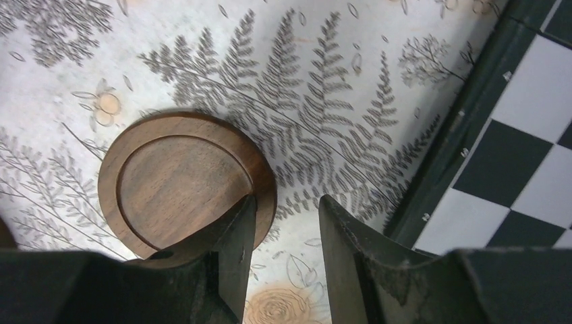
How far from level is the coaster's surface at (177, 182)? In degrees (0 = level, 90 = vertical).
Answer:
1°
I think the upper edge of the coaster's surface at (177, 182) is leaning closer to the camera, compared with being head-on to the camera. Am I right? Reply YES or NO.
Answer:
YES
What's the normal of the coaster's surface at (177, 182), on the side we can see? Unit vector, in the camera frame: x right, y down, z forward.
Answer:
x=0.02, y=0.33, z=-0.95
